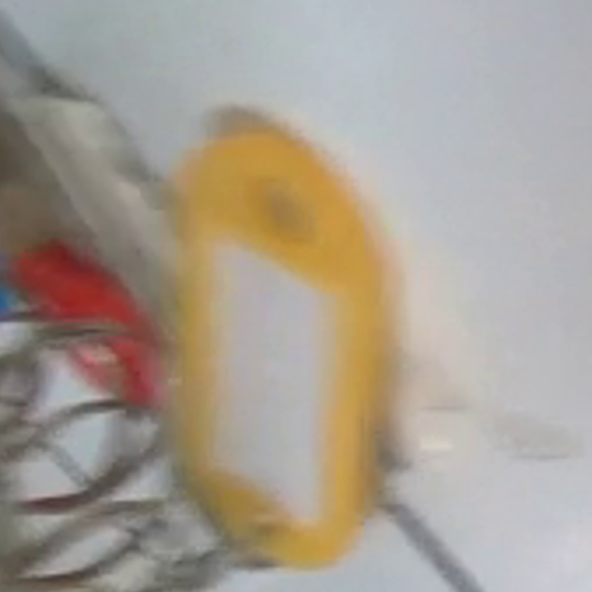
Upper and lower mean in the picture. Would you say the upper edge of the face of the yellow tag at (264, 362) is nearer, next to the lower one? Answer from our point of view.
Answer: yes
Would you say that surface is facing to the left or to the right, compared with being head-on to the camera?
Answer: left
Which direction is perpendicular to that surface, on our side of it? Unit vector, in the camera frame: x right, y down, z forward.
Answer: (-0.75, 0.34, -0.57)
